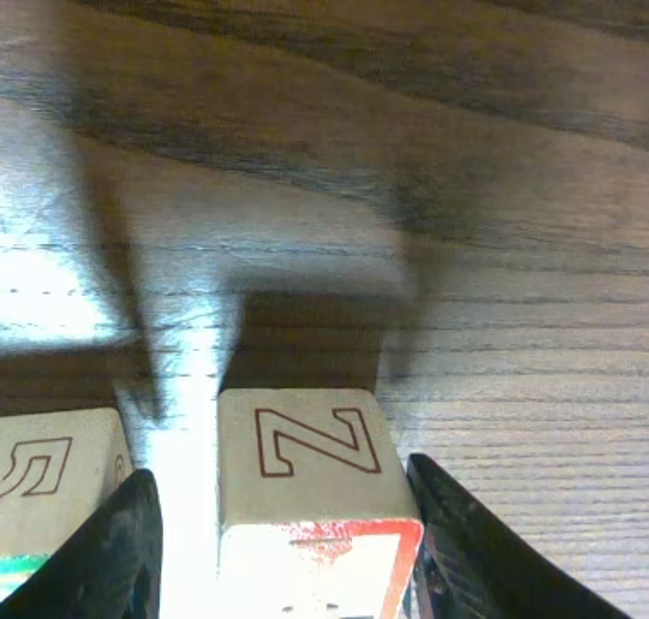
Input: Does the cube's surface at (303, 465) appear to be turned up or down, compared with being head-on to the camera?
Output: up
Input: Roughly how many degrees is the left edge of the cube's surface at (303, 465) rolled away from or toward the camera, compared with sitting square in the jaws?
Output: 2° toward
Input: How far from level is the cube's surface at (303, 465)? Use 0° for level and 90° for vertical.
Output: 85°
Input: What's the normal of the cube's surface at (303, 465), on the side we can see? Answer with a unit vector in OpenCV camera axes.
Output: [0.10, -0.81, -0.57]
